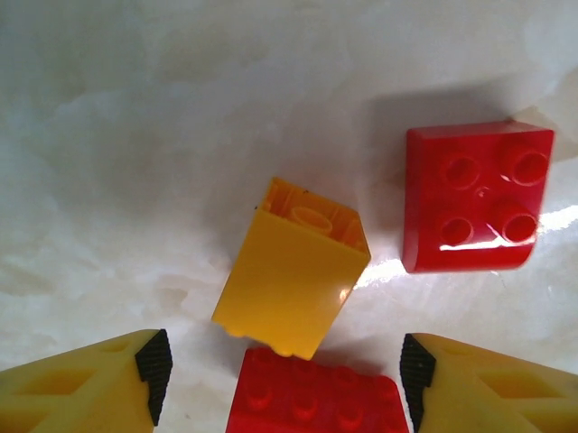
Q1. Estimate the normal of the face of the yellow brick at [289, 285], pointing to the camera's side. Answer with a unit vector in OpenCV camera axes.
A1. x=-0.12, y=0.34, z=-0.93

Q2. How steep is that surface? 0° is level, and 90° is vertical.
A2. 3°

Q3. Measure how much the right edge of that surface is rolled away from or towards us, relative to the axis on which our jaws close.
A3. 7° towards

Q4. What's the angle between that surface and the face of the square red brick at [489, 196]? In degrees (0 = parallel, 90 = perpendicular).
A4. 4°

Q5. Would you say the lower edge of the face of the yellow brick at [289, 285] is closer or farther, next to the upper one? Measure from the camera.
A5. Farther

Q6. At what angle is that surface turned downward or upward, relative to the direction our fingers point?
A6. 5° up

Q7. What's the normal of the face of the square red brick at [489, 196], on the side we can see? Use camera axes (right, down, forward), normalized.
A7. x=-0.06, y=0.36, z=-0.93

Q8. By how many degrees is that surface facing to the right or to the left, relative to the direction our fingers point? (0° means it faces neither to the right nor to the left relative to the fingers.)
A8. 4° left

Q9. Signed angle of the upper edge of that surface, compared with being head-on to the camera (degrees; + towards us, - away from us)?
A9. 20

